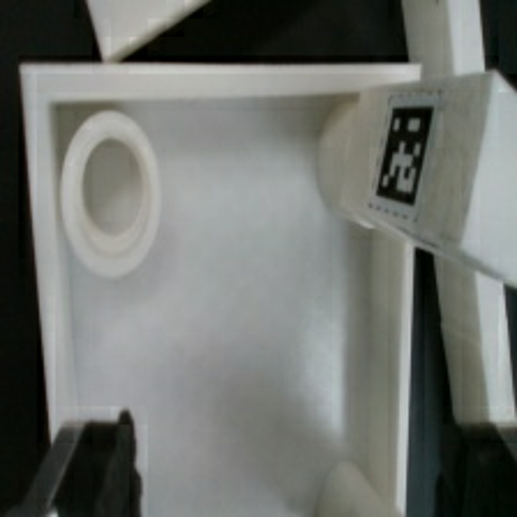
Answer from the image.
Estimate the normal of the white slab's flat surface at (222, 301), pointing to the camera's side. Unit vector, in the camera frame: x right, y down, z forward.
x=0.36, y=0.20, z=-0.91
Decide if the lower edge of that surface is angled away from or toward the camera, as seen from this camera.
Away
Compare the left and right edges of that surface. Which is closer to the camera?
Left
